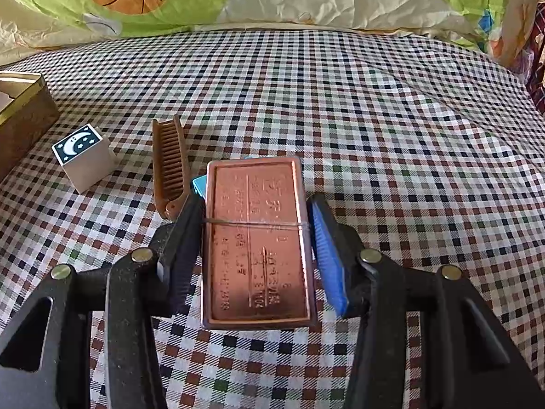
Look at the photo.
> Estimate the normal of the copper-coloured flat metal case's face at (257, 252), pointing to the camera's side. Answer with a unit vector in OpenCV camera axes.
x=-0.02, y=-0.41, z=-0.91
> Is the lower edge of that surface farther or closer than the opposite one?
closer
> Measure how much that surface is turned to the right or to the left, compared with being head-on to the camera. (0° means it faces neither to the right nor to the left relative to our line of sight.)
left by 4°
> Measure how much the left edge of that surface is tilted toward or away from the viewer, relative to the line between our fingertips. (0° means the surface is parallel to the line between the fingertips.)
away by 4°
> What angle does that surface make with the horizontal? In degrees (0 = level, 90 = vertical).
10°
